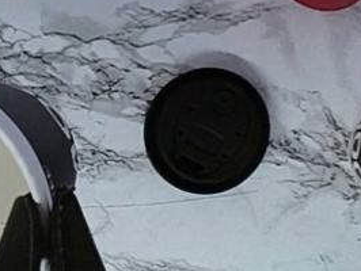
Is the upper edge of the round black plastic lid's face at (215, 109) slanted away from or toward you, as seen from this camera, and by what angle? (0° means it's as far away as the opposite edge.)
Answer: away by 5 degrees
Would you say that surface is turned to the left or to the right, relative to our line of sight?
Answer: right
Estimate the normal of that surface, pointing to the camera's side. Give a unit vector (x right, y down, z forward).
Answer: [0.08, -0.04, -1.00]
